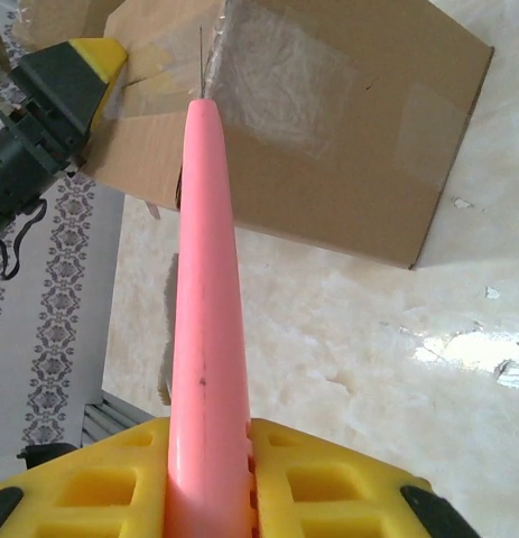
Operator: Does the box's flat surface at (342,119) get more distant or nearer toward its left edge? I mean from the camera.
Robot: Nearer
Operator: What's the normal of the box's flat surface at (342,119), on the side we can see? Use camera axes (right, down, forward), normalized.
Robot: [0.53, 0.31, -0.79]
